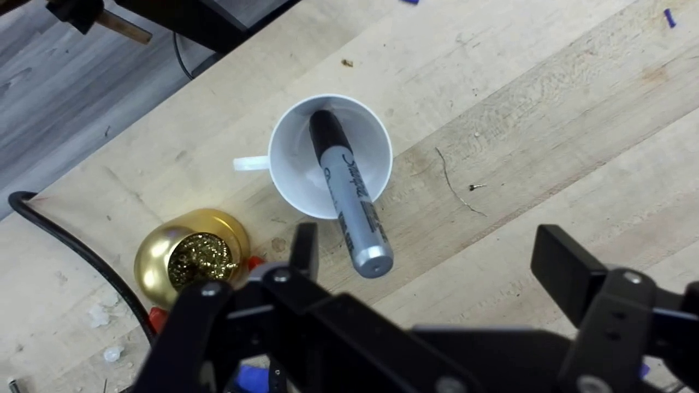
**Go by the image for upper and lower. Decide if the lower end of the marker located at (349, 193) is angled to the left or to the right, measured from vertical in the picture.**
right

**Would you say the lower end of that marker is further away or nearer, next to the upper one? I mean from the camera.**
nearer

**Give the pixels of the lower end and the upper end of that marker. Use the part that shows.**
(380, 276) and (319, 110)

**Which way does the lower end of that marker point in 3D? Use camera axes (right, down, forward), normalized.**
(0.24, 0.67, -0.70)

